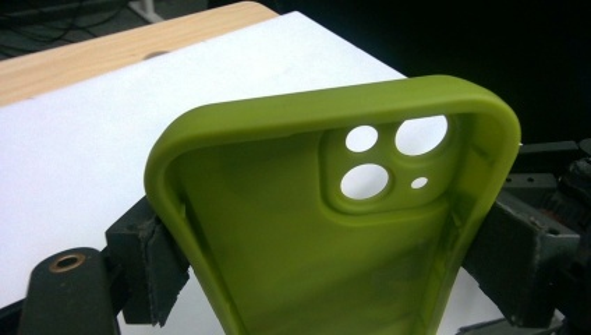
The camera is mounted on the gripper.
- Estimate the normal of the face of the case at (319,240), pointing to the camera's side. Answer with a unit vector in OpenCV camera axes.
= x=0.11, y=0.52, z=-0.85
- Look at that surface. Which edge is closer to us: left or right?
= left
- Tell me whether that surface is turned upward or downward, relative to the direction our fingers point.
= down
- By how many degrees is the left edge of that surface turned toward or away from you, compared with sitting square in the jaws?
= 6 degrees toward
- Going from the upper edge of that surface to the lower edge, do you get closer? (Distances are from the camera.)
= no
